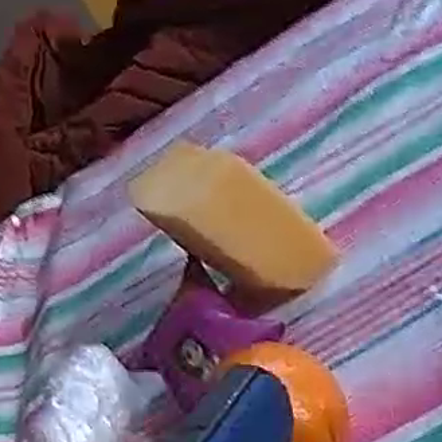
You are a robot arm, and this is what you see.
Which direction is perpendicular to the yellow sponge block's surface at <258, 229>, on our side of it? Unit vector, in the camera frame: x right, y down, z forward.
x=0.39, y=0.17, z=-0.91
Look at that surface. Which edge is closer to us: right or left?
left
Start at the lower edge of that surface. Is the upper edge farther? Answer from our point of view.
no
